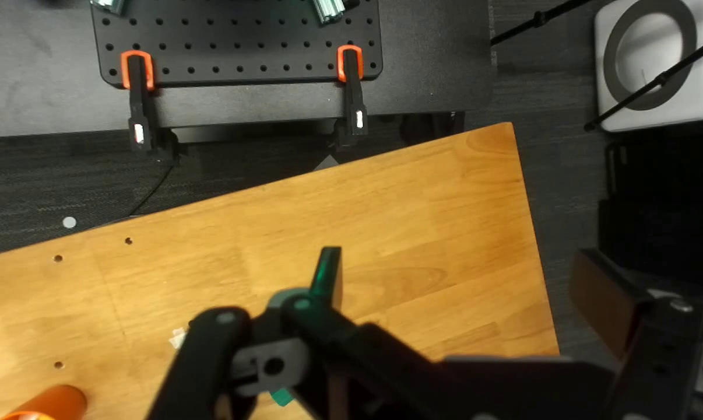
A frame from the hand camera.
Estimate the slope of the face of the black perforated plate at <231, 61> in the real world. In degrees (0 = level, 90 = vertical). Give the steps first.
Normal (right, down, forward): x=0.21, y=0.09, z=-0.97
Up: x=0.17, y=0.08, z=-0.98
Result: 2 deg

